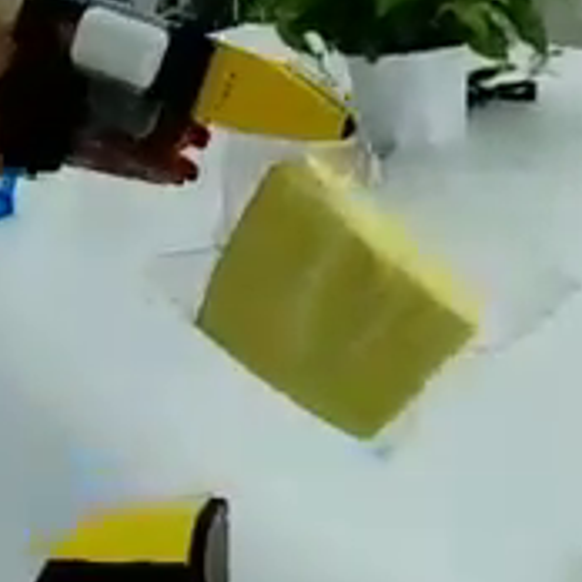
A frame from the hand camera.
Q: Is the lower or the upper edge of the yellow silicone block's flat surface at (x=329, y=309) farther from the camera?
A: lower
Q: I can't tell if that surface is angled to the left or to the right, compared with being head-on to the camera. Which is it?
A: left
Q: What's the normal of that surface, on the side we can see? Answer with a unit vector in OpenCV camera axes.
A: (-0.35, 0.28, -0.89)
